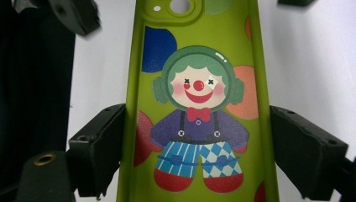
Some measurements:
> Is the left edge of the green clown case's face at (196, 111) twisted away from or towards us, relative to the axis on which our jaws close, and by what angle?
0°
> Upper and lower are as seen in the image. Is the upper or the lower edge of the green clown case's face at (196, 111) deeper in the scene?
upper
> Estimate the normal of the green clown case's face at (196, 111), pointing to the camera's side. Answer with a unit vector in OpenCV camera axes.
[0.01, -0.26, -0.96]
